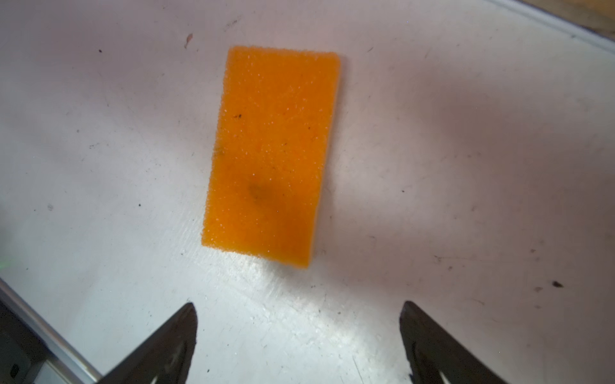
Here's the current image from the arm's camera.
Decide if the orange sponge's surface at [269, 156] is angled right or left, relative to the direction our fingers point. Left
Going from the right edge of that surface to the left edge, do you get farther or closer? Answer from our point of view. Farther
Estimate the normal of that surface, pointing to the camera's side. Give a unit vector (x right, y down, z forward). (-0.08, -0.02, -1.00)
